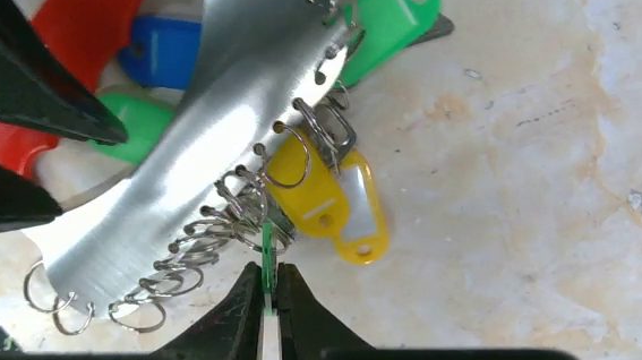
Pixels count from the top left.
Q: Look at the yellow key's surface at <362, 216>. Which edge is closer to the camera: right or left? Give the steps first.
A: Normal (right, down, forward): x=0.07, y=0.32, z=-0.94
Result: The left edge
